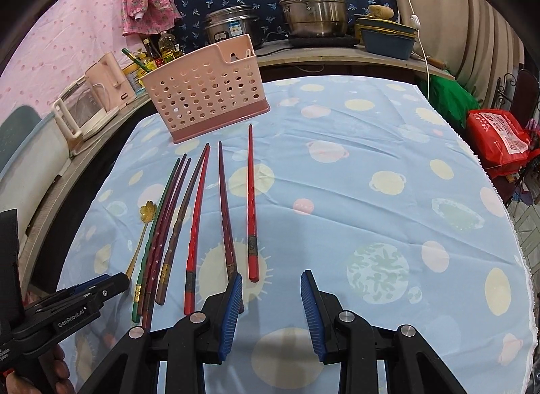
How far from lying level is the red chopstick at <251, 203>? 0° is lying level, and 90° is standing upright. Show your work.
Ends: lower <253, 282>; upper <250, 124>
Axis, upper to lower (right, down, forward): x=0.07, y=0.73, z=-0.68
Up: x=-0.21, y=-0.65, z=-0.73
Result: 0 degrees
